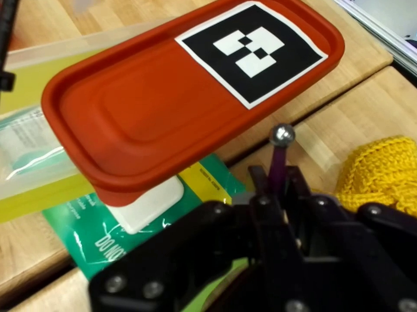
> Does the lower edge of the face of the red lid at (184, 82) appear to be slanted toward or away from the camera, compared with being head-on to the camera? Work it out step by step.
Normal (right, down, forward): (0.05, -0.50, -0.86)
Result: toward
